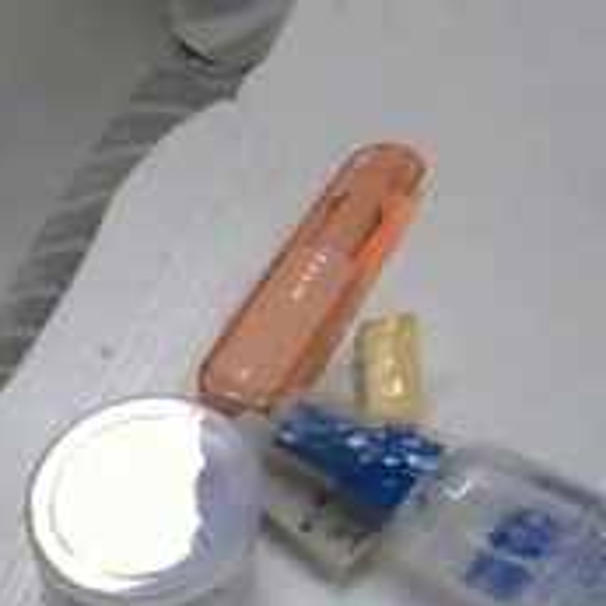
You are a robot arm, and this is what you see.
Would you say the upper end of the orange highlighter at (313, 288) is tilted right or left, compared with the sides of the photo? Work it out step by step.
Ends: upper (406, 146); lower (230, 415)
Result: right
